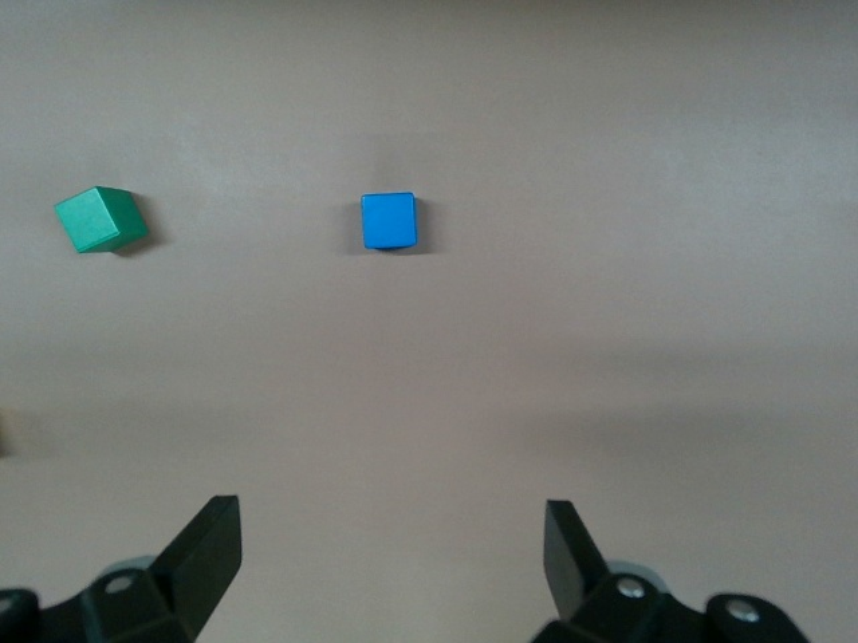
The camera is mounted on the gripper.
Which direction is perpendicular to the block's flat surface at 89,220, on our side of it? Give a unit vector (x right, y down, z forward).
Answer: [-0.07, 0.16, -0.99]
